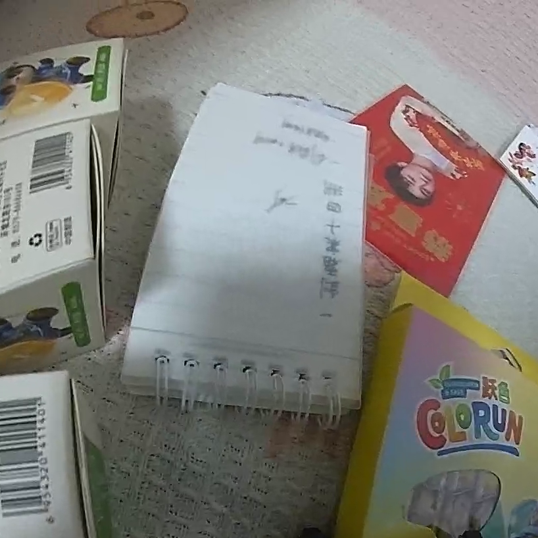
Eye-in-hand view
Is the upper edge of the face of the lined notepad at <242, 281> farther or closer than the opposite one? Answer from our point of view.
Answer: farther
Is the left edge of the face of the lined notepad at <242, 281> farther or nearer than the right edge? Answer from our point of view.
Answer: nearer
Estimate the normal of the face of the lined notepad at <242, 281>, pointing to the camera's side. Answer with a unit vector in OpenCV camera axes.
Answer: x=0.27, y=-0.49, z=-0.83
